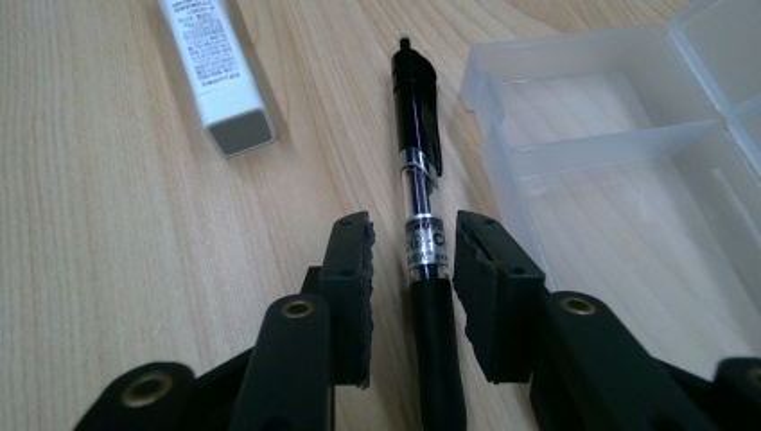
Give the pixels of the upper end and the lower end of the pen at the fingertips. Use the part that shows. (410, 37) and (441, 430)
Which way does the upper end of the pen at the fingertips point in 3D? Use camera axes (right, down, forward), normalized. [-0.03, -0.92, 0.39]
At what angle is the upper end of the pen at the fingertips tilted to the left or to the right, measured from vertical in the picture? 4 degrees to the left
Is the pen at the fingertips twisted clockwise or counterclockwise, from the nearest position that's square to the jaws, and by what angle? 2 degrees counterclockwise
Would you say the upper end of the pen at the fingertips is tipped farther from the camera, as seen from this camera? Yes
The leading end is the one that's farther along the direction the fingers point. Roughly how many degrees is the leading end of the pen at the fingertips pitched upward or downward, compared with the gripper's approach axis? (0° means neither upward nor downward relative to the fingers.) 50 degrees upward
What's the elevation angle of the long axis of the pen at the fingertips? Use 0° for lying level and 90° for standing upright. 0 degrees
